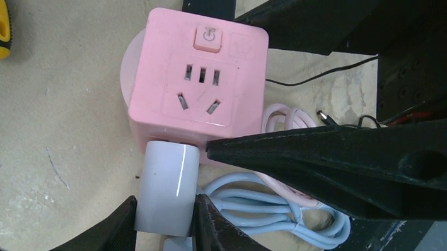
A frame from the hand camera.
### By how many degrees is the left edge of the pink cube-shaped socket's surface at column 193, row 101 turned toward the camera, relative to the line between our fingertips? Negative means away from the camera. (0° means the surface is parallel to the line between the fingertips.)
4

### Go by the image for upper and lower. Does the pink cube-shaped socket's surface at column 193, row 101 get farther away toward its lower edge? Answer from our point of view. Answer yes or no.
no

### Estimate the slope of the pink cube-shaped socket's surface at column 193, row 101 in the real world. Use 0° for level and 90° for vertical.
23 degrees

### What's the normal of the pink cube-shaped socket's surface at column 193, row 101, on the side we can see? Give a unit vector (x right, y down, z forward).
x=0.22, y=-0.29, z=-0.93

